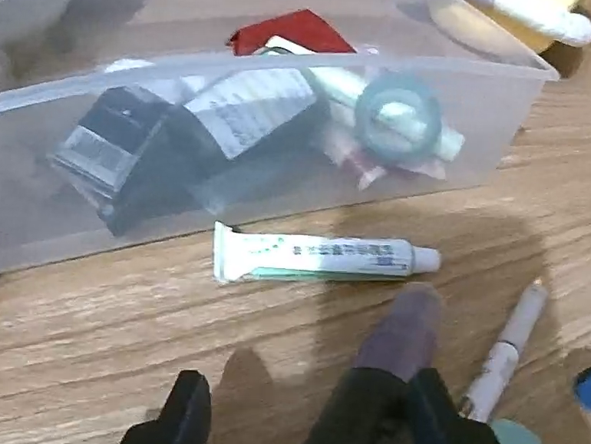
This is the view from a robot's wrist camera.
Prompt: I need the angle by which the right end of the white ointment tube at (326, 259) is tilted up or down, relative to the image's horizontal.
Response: Down by 2 degrees.

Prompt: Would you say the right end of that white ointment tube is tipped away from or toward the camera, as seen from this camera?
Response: Away.

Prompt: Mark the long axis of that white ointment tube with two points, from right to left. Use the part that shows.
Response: (440, 263) and (212, 255)

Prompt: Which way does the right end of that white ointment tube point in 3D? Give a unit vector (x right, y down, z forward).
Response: x=0.99, y=0.04, z=0.10

